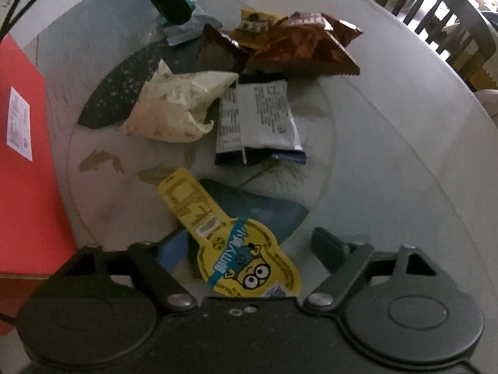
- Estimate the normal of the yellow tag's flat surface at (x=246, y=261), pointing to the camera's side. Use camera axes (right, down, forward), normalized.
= x=0.00, y=-0.24, z=-0.97
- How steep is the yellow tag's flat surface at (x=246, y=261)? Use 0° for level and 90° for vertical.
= 2 deg
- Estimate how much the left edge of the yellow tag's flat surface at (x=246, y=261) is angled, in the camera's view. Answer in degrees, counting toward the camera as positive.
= -1
